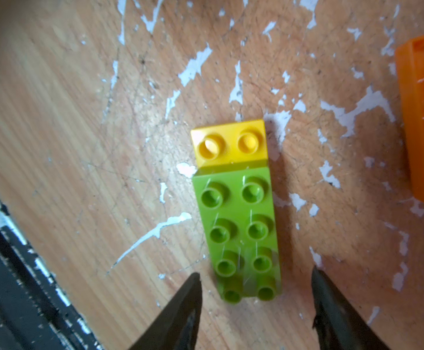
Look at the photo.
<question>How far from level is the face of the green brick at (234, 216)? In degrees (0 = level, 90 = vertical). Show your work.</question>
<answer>Normal (right, down, forward): x=-0.21, y=0.30, z=-0.93
Up: x=-0.26, y=0.17, z=-0.95
Result: 8 degrees</answer>
